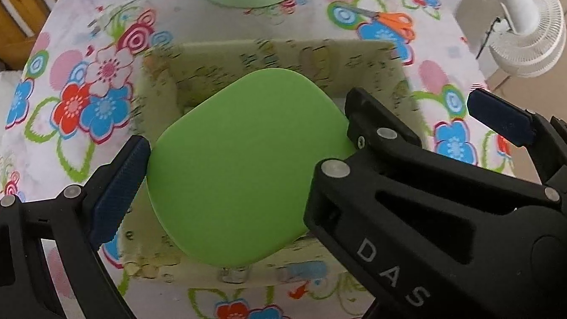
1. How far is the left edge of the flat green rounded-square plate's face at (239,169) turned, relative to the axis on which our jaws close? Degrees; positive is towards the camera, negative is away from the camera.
-8
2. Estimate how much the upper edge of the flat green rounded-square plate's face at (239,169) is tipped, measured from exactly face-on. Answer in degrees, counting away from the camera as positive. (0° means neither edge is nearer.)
4
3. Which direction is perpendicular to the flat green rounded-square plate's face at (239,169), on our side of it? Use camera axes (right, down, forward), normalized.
[0.01, -0.11, -0.99]
